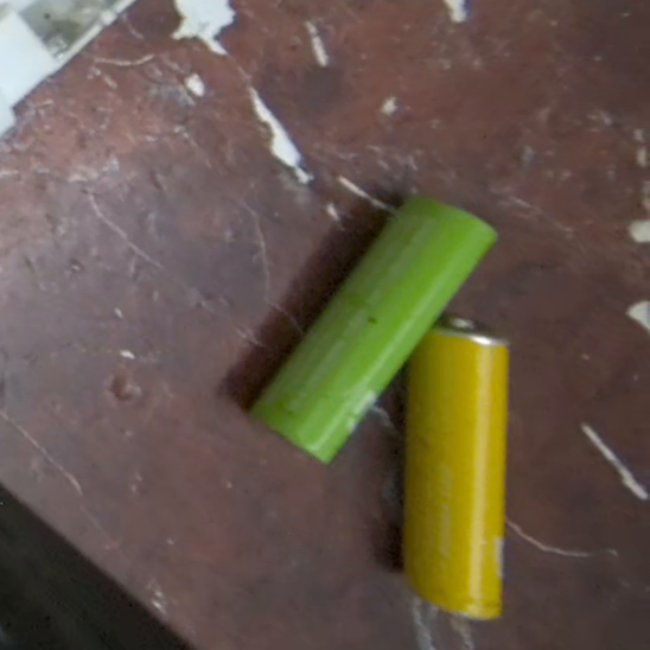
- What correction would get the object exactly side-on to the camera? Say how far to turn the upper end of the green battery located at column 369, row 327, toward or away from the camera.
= Turn it 12 degrees toward the camera
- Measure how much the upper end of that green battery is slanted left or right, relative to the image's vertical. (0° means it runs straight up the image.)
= 37 degrees right
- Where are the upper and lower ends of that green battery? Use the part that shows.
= column 458, row 209 and column 286, row 439
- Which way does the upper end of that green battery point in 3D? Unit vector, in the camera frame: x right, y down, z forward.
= [0.52, -0.83, 0.19]
